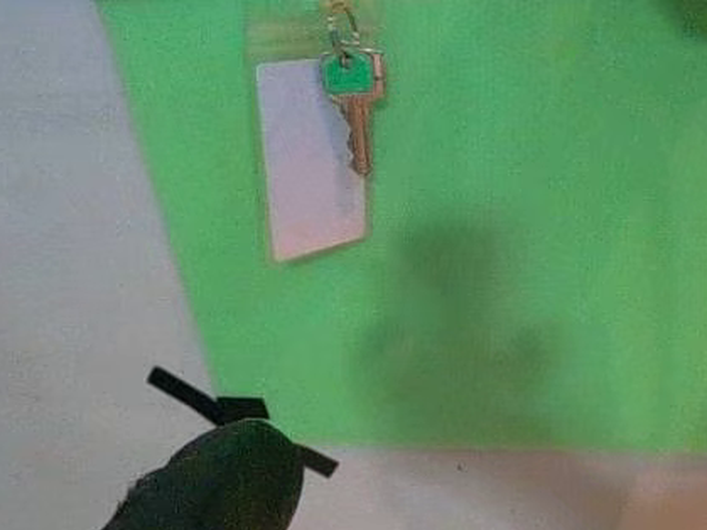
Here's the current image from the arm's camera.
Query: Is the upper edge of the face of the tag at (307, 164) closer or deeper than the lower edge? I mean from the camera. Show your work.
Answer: Normal (right, down, forward): [0.49, 0.29, -0.82]
Result: Closer
